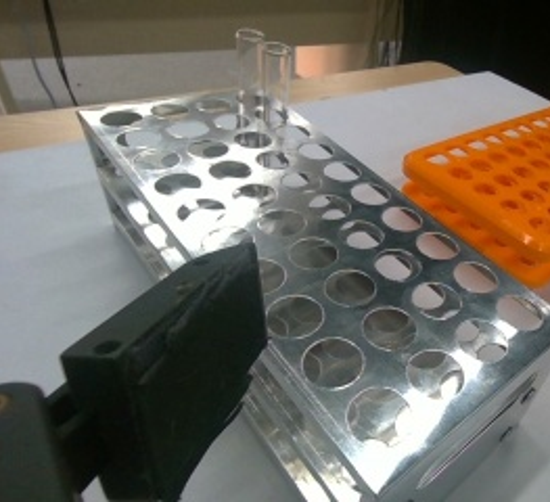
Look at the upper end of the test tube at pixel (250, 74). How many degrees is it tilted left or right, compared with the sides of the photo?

1 degree right

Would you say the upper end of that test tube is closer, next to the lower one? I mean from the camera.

yes

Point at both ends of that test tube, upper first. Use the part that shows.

(251, 29) and (249, 116)

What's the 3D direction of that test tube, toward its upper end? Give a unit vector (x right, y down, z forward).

[0.05, -0.71, -0.70]

